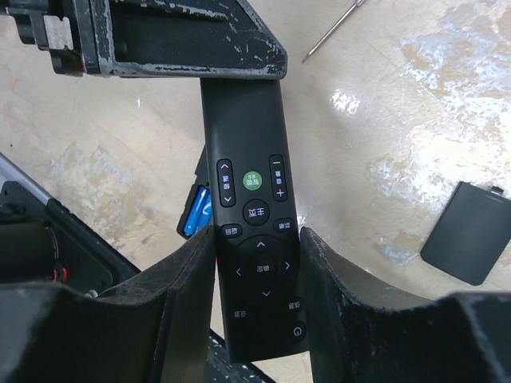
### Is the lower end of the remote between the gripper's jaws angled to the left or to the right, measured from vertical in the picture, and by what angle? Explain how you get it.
Ends: lower (x=269, y=359); upper (x=238, y=76)
Result: 6 degrees to the right

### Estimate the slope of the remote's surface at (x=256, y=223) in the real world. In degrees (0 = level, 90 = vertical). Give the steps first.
Normal (right, down, forward): [0.08, -0.09, -0.99]
Up: [-0.41, 0.02, -0.91]
Result: 29 degrees

